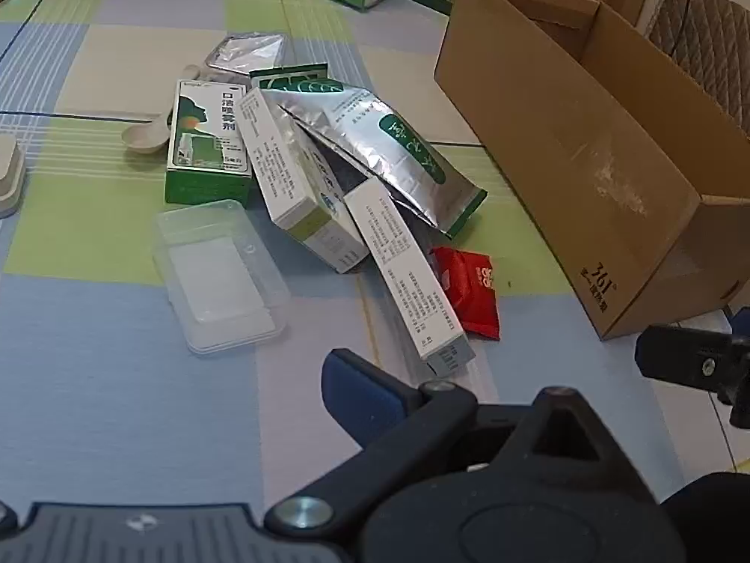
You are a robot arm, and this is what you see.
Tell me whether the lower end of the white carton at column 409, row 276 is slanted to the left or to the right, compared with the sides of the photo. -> To the right.
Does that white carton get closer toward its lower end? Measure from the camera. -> Yes.
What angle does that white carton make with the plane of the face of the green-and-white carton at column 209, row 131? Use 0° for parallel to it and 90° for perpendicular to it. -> 2°.
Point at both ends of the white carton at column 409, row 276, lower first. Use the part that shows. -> column 454, row 372 and column 359, row 183
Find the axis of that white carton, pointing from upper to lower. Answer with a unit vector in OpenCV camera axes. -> (0.37, 0.76, -0.53)
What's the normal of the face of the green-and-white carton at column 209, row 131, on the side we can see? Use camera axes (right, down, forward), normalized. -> (0.32, -0.62, -0.72)
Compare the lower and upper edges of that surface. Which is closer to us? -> The lower edge.
